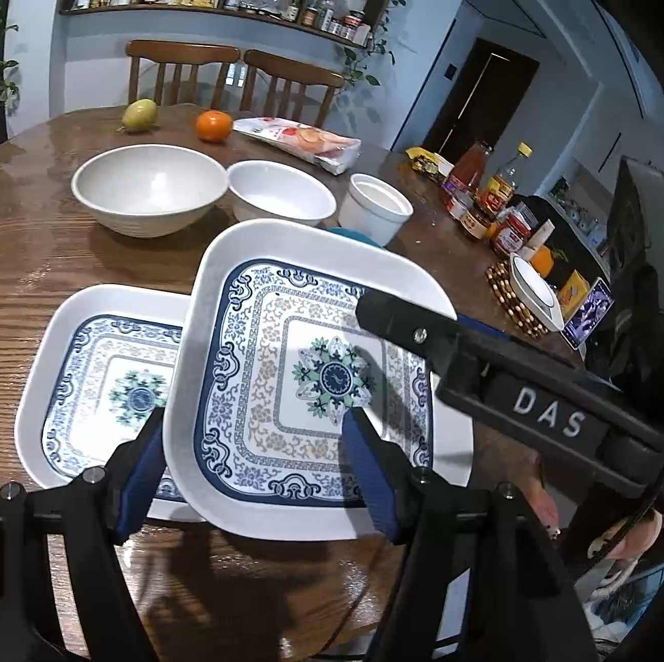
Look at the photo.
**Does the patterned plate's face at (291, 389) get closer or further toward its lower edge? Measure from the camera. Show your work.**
Normal (right, down, forward): [0.44, -0.39, -0.81]
Result: Closer

